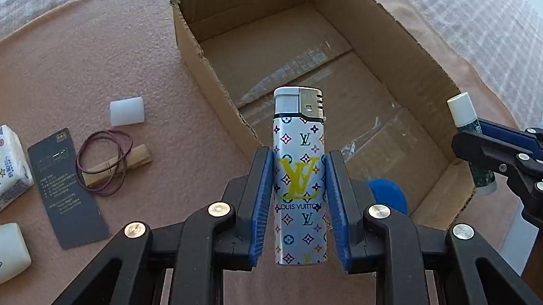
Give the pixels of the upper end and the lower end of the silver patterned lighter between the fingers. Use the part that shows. (297, 86) and (300, 265)
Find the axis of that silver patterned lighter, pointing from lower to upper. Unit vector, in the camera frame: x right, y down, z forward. (0.00, -1.00, 0.09)
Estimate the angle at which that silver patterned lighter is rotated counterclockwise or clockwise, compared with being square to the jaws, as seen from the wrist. counterclockwise by 1°
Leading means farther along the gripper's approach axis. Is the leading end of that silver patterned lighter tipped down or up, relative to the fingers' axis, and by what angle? up by 55°
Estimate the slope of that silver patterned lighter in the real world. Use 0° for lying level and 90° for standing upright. 13°
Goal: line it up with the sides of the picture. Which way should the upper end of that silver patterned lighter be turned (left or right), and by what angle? turn it right by 1°
